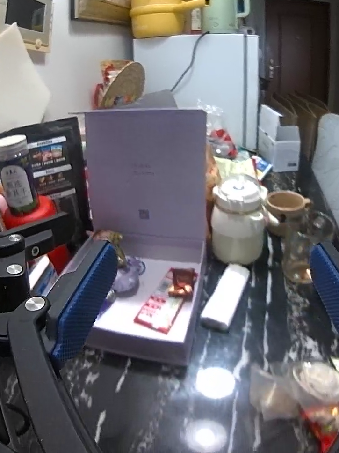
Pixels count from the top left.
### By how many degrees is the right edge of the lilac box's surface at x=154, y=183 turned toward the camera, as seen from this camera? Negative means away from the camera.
18

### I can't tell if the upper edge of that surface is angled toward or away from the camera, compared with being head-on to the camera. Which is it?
Toward the camera.

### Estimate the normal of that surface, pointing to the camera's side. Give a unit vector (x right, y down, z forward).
x=-0.24, y=0.42, z=-0.88

